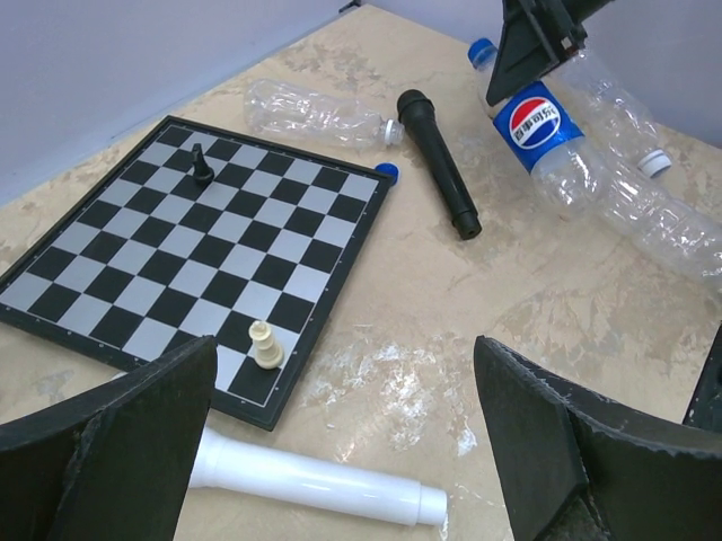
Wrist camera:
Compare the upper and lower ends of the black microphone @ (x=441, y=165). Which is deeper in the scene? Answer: upper
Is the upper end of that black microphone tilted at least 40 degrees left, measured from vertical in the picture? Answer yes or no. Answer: no
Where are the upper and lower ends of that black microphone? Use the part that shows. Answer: (x=407, y=90) and (x=474, y=237)
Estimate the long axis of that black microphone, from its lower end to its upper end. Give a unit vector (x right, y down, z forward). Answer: x=-0.23, y=-0.83, z=0.50
